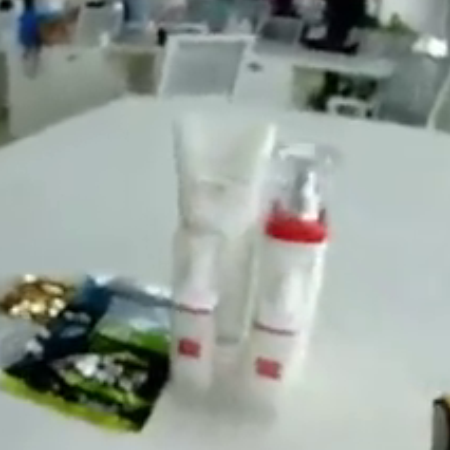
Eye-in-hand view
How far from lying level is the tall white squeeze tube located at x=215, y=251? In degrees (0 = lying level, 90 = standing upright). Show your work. Ends: upper x=226, y=114; lower x=202, y=387
Axis, lower to upper (right, down, forward): (0.08, -0.98, -0.18)
Up: (0.06, -0.89, -0.45)
Result: 73°
